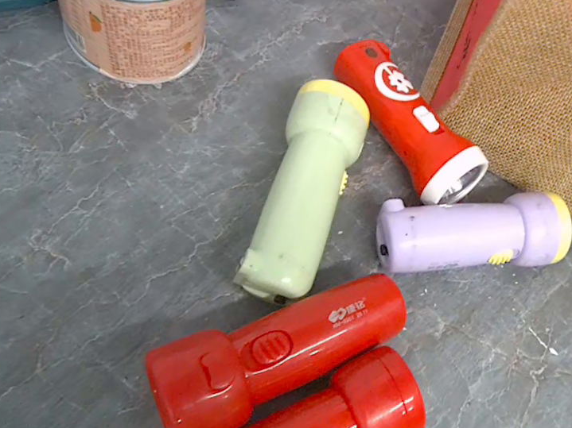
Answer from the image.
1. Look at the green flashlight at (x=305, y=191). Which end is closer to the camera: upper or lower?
The lower end.
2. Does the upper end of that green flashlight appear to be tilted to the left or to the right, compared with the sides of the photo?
To the right.
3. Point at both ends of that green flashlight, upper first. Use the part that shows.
(x=337, y=81) and (x=272, y=301)
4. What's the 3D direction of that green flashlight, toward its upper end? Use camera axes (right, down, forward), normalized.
x=0.27, y=-0.87, z=0.41
